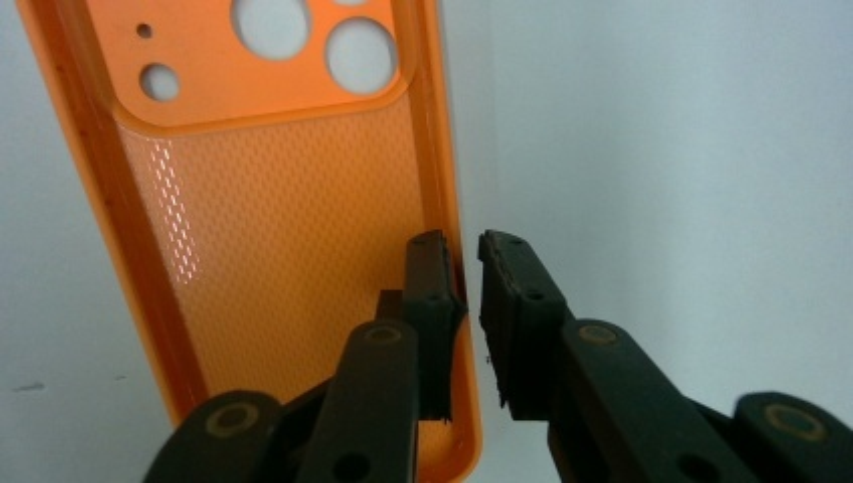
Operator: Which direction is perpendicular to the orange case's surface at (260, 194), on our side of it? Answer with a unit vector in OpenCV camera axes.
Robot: (0.22, 0.23, -0.95)
